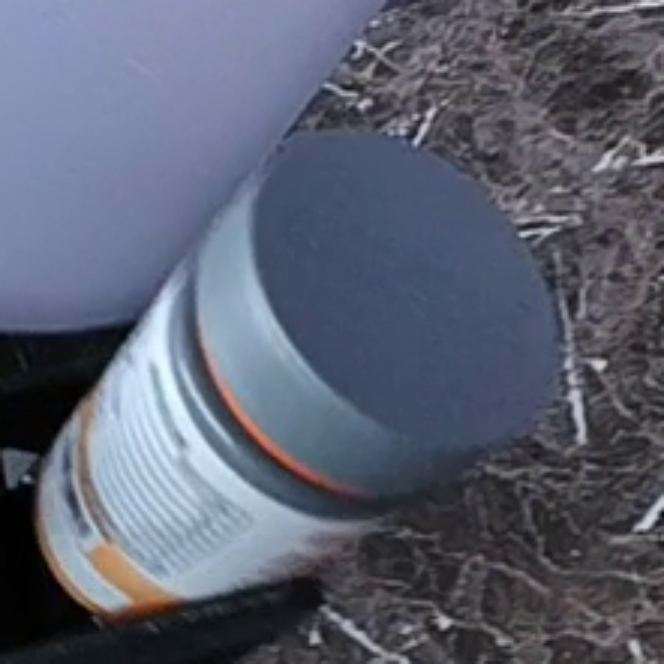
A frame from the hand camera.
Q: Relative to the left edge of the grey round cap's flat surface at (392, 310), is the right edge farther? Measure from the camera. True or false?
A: true
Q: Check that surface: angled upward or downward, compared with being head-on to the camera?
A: up
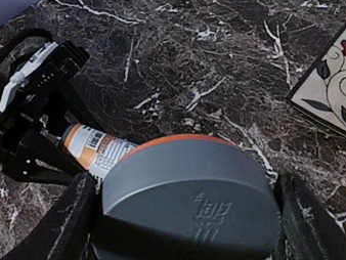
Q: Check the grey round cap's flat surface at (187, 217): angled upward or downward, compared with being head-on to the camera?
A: down
